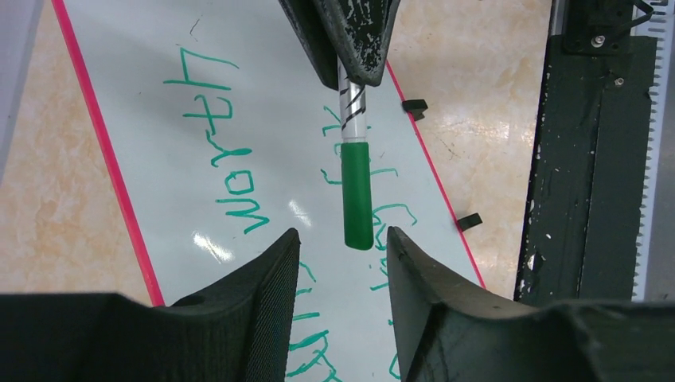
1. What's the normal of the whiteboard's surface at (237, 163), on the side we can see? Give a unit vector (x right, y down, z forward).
x=0.54, y=-0.31, z=-0.79
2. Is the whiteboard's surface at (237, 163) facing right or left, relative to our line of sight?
Right
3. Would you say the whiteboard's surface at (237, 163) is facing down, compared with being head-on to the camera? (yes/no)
No
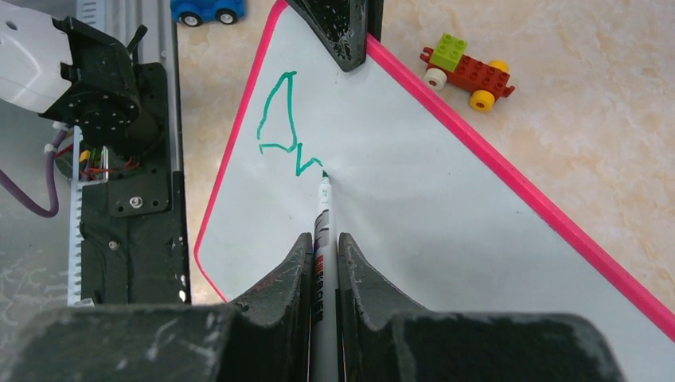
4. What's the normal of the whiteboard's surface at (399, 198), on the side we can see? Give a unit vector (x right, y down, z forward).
x=-0.62, y=0.39, z=-0.68
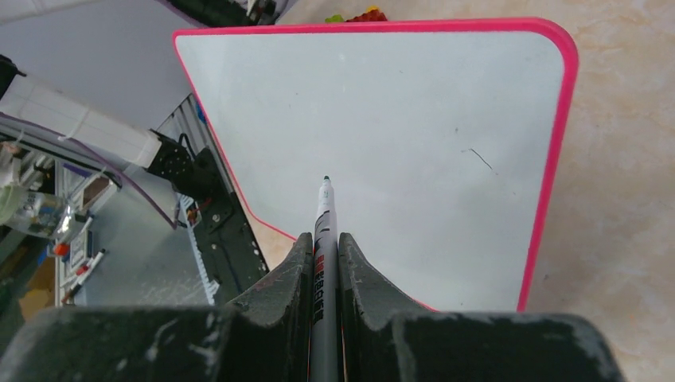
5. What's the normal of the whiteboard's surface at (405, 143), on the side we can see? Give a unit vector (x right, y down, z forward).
x=-0.63, y=0.56, z=-0.54
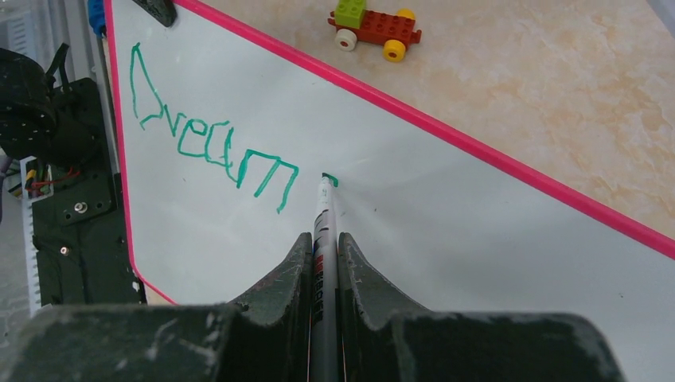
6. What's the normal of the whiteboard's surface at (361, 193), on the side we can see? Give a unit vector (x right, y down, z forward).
x=-0.44, y=0.44, z=-0.79
